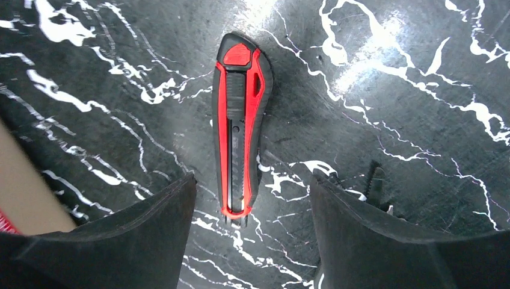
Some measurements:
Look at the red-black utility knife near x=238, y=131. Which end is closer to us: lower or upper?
upper
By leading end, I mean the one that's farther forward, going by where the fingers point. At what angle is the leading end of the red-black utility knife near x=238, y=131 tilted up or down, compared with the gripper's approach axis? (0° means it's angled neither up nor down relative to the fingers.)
up by 69 degrees
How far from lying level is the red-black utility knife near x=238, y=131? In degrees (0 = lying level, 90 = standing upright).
1 degree
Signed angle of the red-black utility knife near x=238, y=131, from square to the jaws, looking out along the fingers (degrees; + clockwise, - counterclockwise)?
4
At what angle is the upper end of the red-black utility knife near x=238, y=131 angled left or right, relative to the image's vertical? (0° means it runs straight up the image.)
right by 2 degrees
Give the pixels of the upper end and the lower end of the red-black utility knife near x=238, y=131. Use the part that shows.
x=242, y=33 and x=235, y=226
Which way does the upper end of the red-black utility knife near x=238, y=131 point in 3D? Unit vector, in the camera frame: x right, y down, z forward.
x=0.06, y=-0.88, z=-0.47
